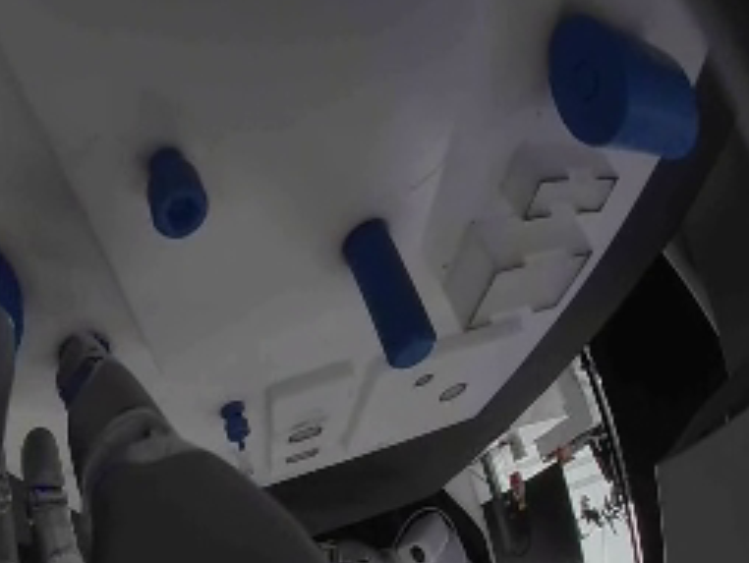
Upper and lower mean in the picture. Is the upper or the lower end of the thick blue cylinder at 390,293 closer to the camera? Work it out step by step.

Ends: upper 359,226; lower 418,363
Axis, lower to upper (right, down, forward): x=-0.42, y=-0.79, z=0.45
Result: lower

